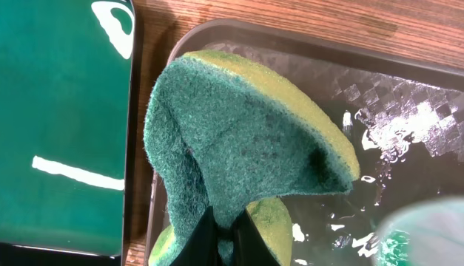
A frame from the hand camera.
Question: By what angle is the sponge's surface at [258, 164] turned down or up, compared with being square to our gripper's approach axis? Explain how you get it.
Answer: Normal (right, down, forward): [-0.14, 0.28, -0.95]
Fingers: [-0.01, -0.44, 0.90]
Result: 9 degrees up

